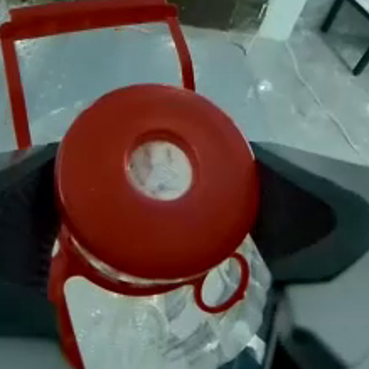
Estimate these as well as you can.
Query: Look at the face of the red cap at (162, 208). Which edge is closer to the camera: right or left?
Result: The left edge
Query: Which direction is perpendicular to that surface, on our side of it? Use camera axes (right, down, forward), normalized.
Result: x=0.22, y=-0.07, z=-0.97
